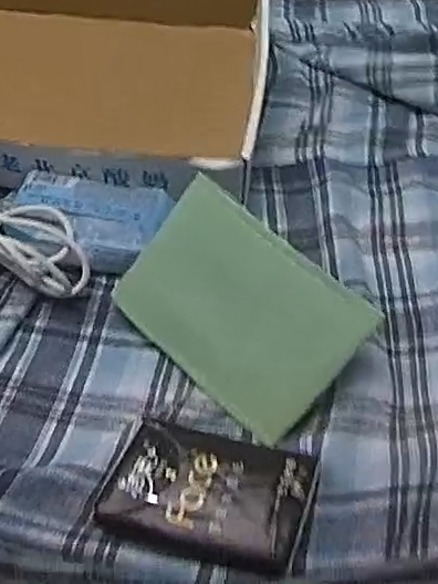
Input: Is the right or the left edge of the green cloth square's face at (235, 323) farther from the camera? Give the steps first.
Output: Normal (right, down, forward): (-0.50, 0.06, -0.87)
Result: left
